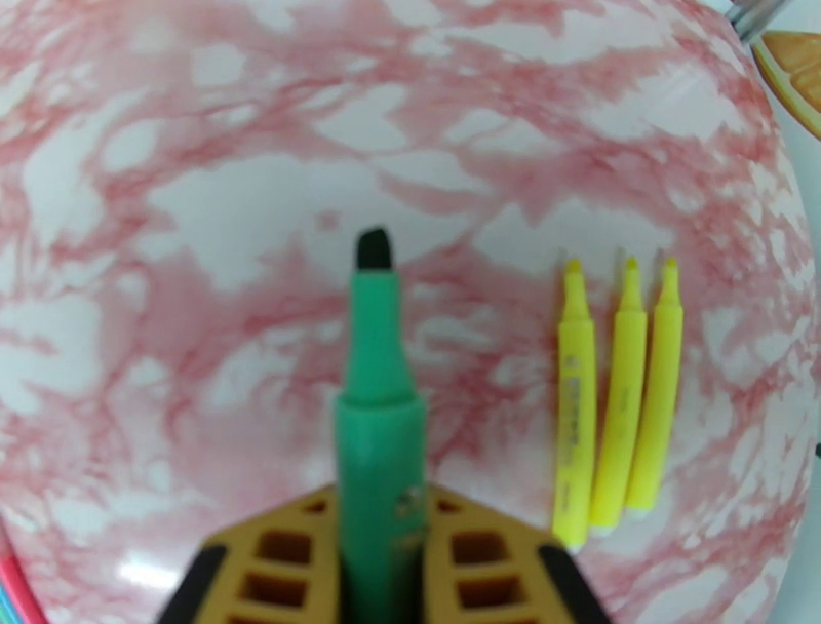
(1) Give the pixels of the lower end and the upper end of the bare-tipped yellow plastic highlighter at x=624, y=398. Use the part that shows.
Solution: x=599, y=534 and x=631, y=258
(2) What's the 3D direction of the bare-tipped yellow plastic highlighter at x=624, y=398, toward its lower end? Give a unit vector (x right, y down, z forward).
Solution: (-0.14, 0.98, -0.17)
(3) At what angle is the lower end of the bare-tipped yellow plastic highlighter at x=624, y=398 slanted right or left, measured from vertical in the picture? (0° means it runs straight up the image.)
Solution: Left by 7°
